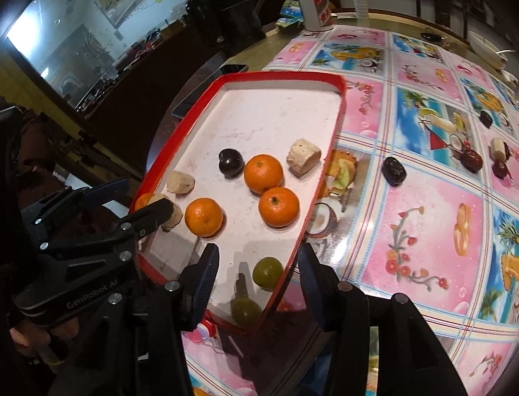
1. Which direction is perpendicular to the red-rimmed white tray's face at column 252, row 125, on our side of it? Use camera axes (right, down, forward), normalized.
[-0.31, -0.41, -0.86]
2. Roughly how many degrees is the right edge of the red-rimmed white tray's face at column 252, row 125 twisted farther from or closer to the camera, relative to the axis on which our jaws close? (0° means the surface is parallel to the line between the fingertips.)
19° closer to the camera
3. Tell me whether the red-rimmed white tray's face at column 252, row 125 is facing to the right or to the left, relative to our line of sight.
To the left
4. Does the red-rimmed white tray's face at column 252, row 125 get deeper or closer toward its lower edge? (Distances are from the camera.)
Closer
